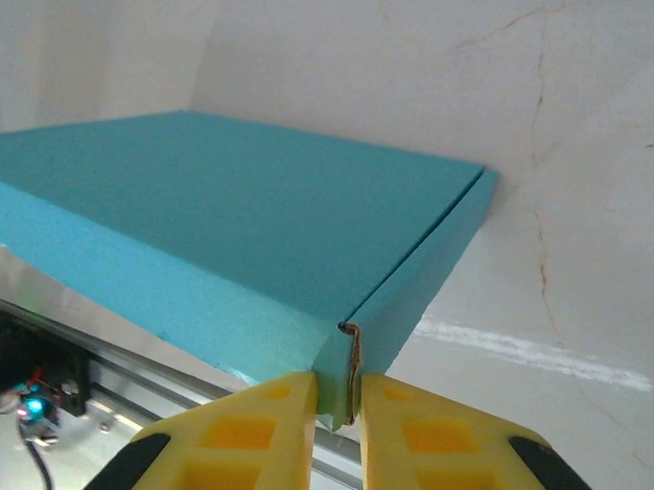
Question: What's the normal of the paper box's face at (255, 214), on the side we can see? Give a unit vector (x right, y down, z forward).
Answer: [0.03, -0.87, -0.49]

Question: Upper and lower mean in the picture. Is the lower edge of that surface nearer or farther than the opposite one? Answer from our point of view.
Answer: nearer

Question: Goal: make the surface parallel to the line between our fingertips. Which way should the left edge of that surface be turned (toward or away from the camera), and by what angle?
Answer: turn it 2 degrees away from the camera

